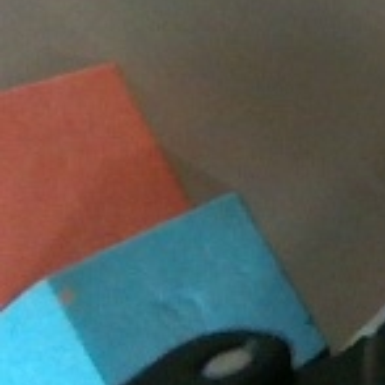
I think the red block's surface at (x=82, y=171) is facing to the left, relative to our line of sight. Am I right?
No
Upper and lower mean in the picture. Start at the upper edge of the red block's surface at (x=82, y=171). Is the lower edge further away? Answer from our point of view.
No
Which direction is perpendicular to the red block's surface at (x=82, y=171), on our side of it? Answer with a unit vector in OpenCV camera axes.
x=0.51, y=-0.45, z=-0.73
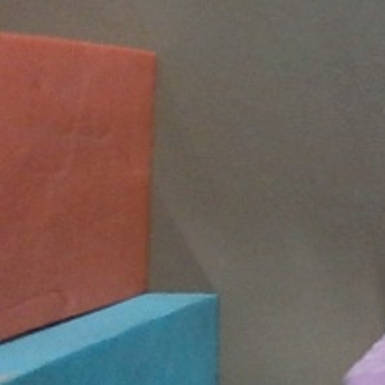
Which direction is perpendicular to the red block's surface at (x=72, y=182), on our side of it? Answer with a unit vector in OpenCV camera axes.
x=0.86, y=-0.01, z=-0.51
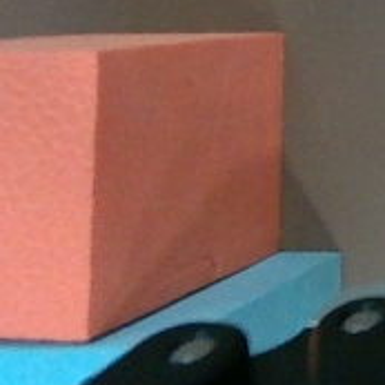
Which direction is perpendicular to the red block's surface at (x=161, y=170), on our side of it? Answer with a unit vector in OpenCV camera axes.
x=0.79, y=0.01, z=-0.61
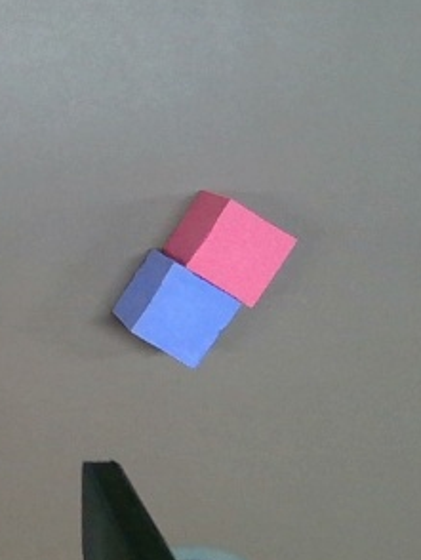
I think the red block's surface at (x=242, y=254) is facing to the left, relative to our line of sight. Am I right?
No
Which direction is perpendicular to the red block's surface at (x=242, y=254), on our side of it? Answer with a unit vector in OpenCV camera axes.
x=0.33, y=0.21, z=-0.92
